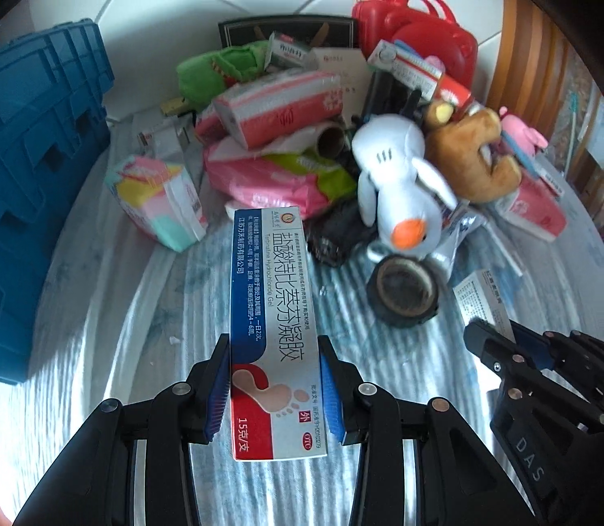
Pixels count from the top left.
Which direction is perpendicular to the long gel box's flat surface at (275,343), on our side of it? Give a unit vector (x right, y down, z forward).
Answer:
x=0.09, y=-0.53, z=-0.84
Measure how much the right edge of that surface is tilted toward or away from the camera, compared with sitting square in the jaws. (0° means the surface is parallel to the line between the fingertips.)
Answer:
toward by 1 degree
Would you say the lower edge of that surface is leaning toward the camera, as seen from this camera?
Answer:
yes
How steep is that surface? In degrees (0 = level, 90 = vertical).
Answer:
4 degrees
